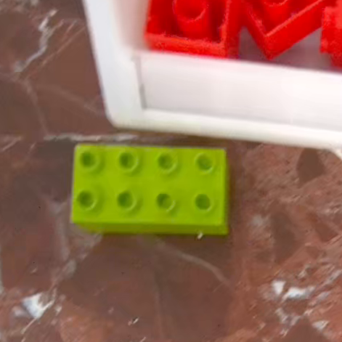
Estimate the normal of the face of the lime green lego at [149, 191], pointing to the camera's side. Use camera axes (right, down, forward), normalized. [-0.21, -0.31, -0.93]
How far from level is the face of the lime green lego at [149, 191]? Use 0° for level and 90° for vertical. 1°
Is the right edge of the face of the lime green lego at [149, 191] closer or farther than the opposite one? closer
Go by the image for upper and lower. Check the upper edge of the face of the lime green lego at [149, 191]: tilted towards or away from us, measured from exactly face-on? away from us
